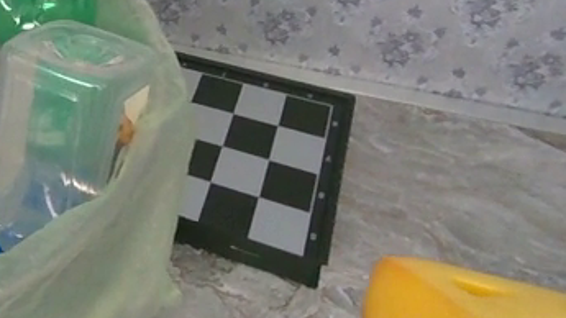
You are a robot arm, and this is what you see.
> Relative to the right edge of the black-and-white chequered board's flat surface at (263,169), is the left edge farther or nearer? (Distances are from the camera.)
Nearer
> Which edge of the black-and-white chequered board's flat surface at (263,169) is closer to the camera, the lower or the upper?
Lower
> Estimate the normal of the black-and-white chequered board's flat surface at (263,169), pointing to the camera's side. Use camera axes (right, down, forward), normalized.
(0.17, -0.59, -0.79)
